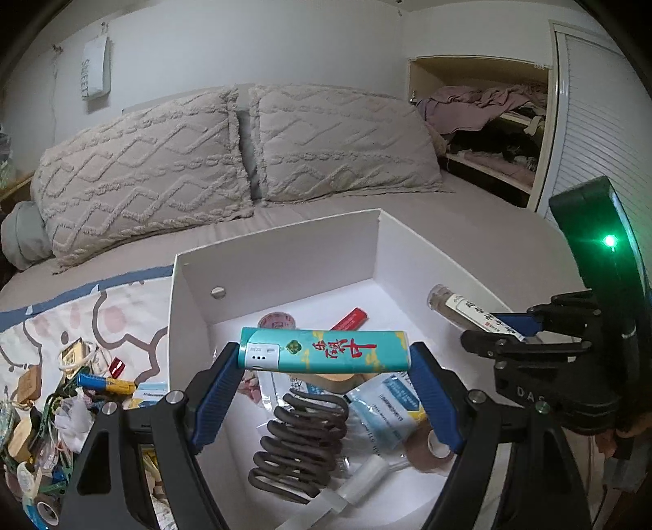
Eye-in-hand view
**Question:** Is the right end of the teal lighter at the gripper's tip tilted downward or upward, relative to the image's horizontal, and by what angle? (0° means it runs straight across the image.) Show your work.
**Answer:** Ends: right 411,352; left 238,347
Result: 2° down

